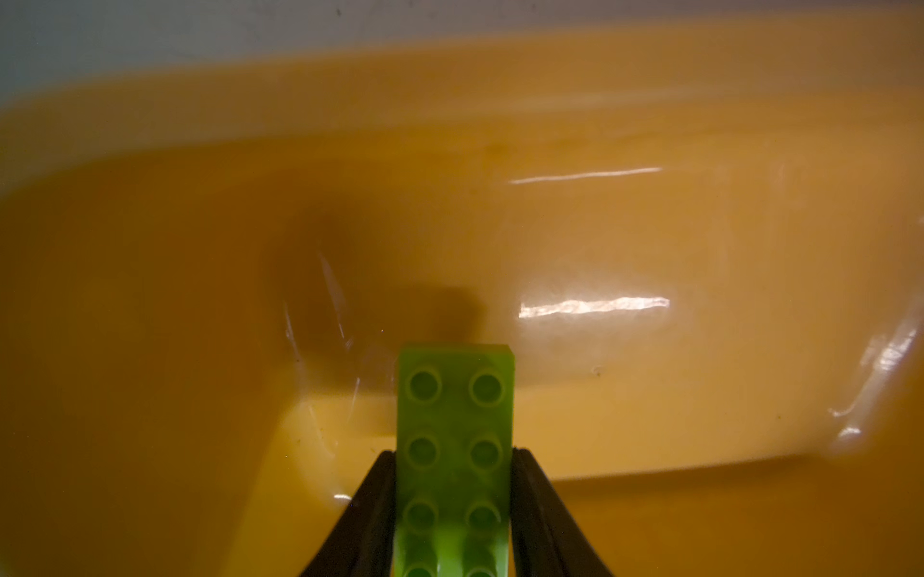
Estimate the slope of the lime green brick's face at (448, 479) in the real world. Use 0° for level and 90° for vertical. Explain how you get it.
Normal (right, down, forward): x=0.03, y=-0.04, z=-1.00
Up: x=0.04, y=0.40, z=-0.91
Result: 26 deg

